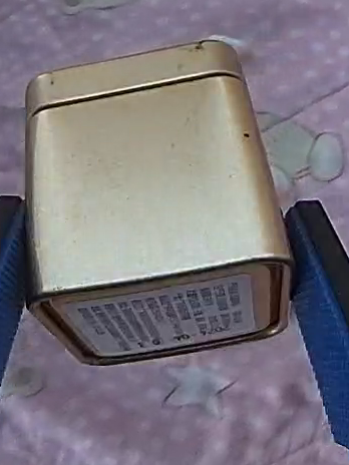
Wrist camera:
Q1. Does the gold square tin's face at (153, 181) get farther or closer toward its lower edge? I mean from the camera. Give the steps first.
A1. Normal (right, down, forward): [-0.14, -0.36, -0.92]
Result: closer

